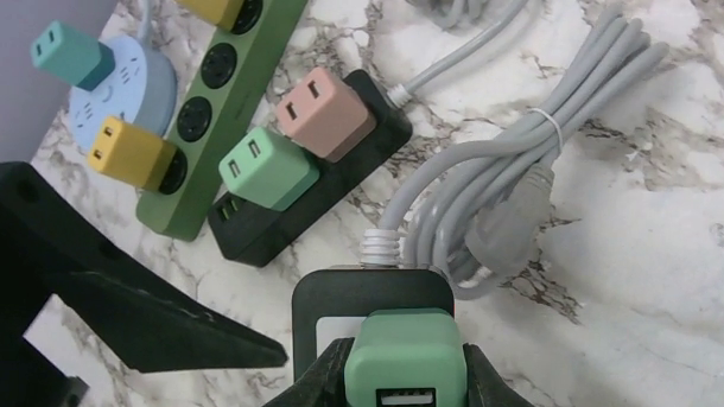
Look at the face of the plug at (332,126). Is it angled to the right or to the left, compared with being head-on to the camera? Right.
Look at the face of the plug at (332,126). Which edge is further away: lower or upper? Lower.
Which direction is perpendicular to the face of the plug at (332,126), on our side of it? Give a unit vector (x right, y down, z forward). (0.41, 0.71, -0.57)
